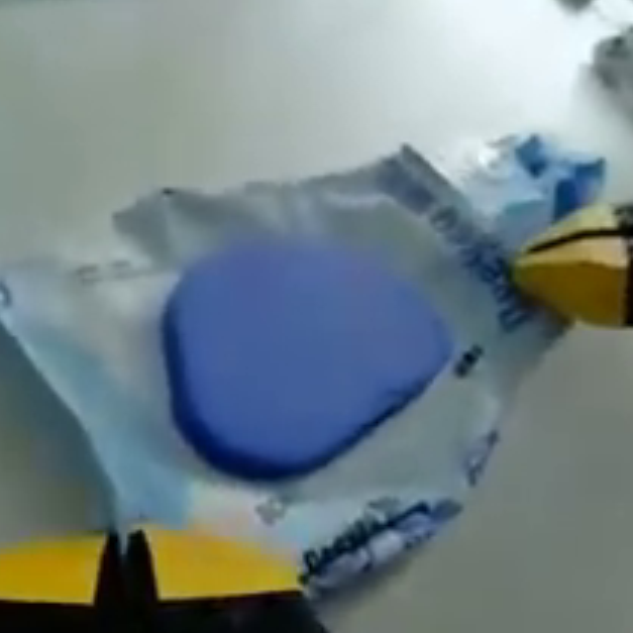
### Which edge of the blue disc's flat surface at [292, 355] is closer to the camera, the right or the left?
left

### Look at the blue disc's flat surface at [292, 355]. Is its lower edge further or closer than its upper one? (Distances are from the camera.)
closer

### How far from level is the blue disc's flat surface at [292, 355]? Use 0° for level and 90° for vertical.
1 degree

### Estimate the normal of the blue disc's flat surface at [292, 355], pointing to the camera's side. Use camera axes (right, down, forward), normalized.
[0.48, -0.54, -0.69]

